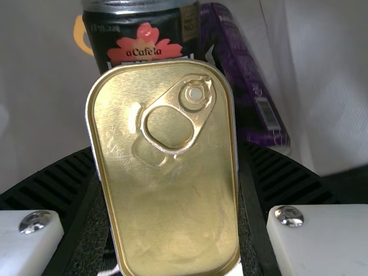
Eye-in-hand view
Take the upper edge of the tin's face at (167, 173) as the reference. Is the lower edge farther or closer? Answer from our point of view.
Farther
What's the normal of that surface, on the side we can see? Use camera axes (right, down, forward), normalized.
x=0.06, y=0.17, z=-0.98
